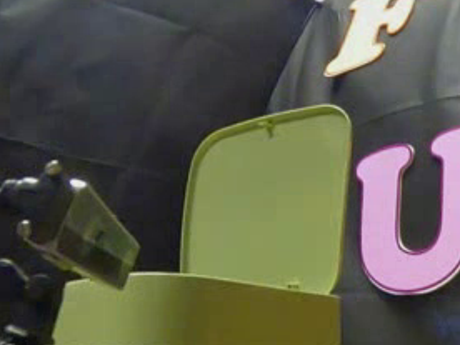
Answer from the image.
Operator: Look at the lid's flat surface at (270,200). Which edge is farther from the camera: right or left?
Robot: left
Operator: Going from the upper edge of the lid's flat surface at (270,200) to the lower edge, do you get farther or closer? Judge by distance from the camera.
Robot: closer
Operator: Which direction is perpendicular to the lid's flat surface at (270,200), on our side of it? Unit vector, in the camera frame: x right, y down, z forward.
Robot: [-0.66, -0.24, -0.71]
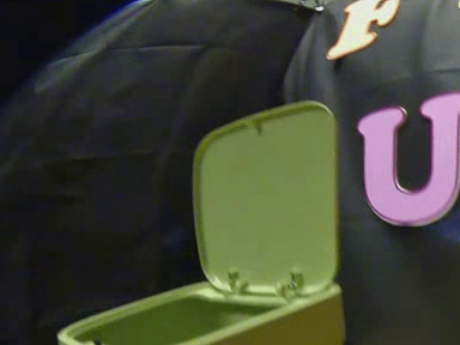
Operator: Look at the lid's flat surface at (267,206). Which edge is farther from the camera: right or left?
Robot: left
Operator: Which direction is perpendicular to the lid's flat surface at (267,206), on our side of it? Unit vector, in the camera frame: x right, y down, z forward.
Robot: [-0.75, -0.02, -0.66]
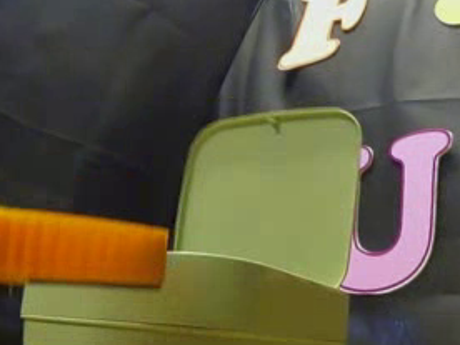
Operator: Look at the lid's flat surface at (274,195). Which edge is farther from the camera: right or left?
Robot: left
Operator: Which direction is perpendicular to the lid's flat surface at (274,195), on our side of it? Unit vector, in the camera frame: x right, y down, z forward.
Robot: [-0.52, -0.27, -0.81]
